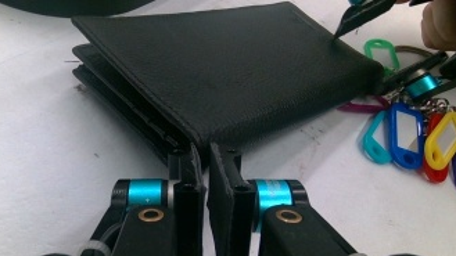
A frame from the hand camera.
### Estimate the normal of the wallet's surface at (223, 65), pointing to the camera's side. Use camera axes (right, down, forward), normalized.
x=0.32, y=-0.69, z=-0.65

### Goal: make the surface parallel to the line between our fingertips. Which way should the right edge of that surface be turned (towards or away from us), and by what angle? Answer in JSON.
{"turn": "towards", "degrees": 11}

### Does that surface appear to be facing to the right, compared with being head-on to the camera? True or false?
True

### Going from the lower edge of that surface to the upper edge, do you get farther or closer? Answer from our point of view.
Farther

